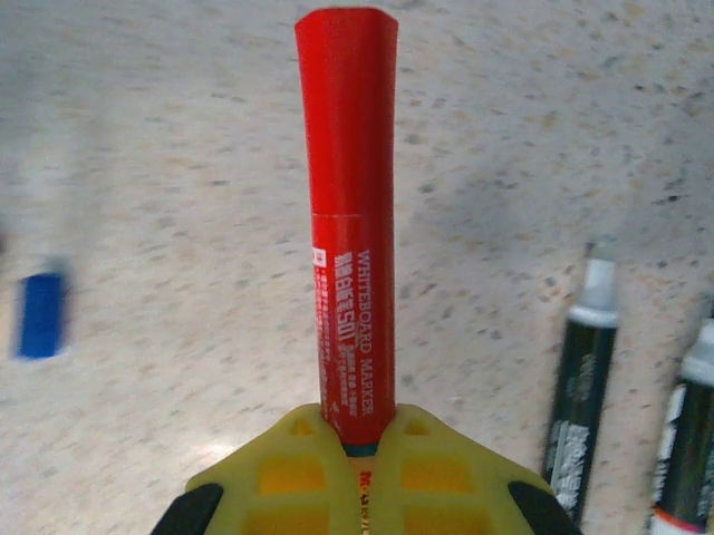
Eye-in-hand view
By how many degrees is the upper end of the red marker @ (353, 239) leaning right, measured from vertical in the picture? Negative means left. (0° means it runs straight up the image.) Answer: -1
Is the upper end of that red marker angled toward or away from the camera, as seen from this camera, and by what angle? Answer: 11 deg toward.
